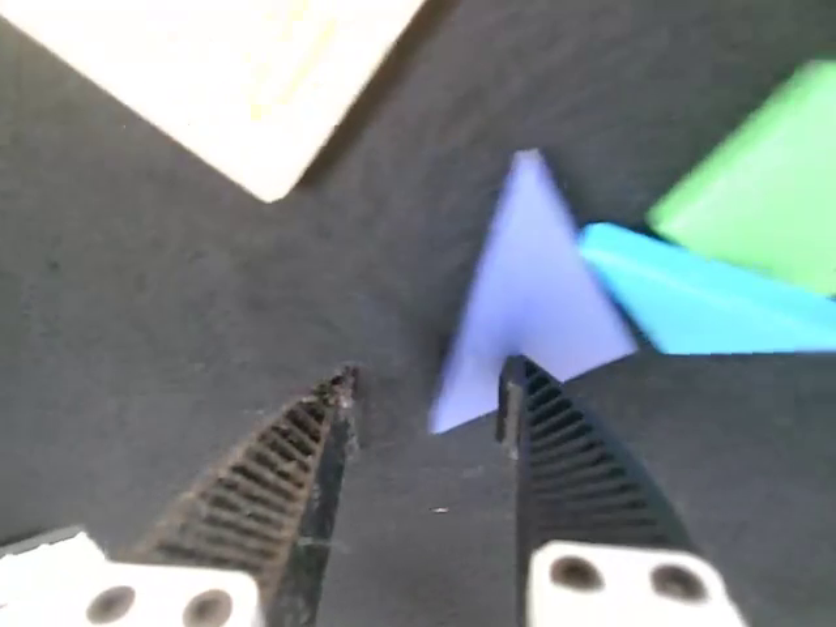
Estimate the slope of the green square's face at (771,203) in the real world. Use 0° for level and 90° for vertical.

3 degrees.

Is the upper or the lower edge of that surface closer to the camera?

Upper.

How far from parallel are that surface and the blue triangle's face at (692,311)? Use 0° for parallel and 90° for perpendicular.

24 degrees.

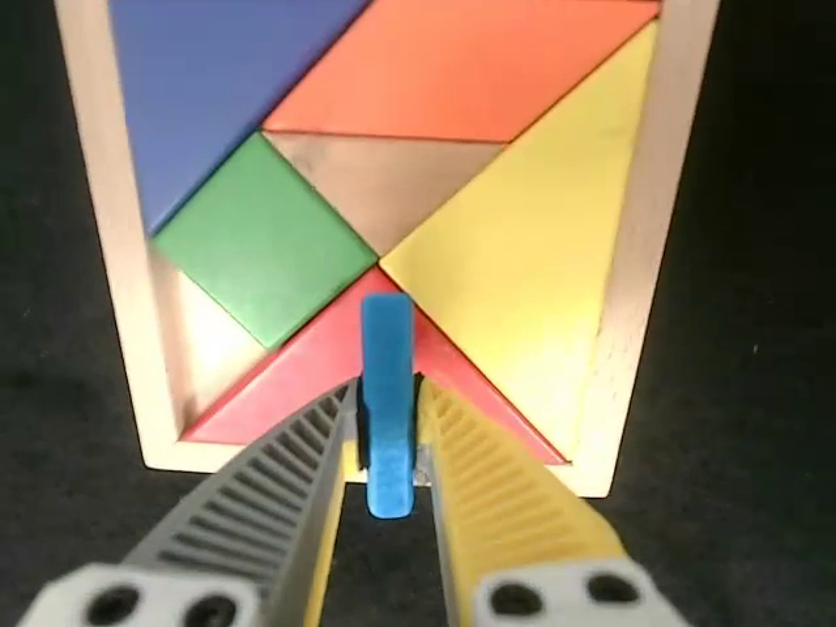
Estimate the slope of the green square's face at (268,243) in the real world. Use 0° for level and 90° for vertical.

1 degree.

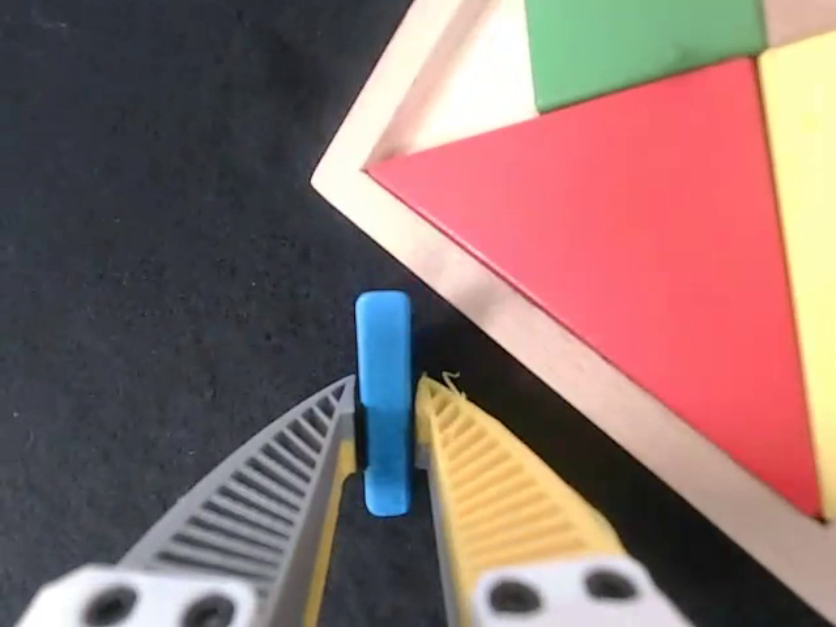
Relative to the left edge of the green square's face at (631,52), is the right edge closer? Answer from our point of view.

Yep.

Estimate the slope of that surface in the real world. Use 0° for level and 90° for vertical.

3 degrees.

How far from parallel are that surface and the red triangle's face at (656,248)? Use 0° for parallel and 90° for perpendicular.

1 degree.

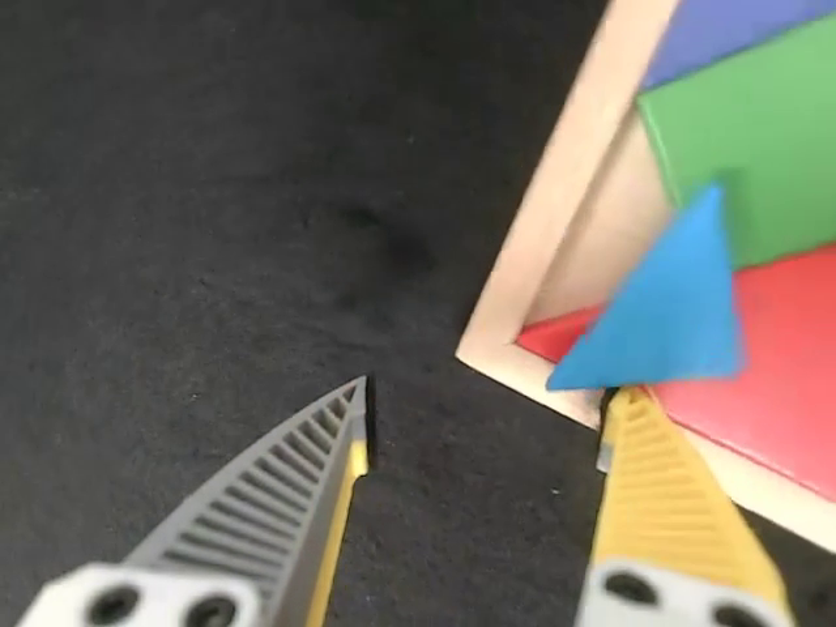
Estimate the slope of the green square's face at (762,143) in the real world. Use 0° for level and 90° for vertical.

3 degrees.

